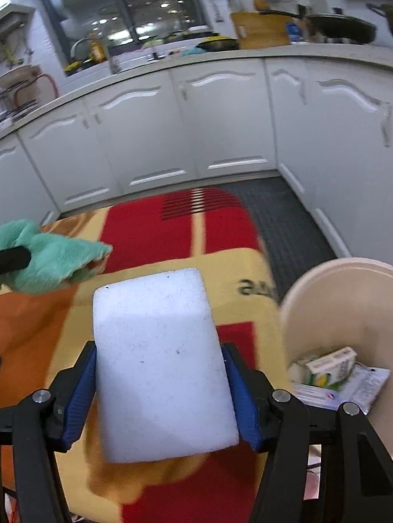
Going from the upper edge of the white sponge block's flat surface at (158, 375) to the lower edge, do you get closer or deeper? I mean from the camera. Closer
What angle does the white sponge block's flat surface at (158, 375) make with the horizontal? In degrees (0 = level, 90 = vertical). 11°
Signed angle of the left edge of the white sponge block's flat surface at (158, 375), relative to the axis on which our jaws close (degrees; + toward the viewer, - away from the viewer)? -10
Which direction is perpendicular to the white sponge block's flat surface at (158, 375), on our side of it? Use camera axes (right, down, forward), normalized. [-0.04, -0.61, -0.79]
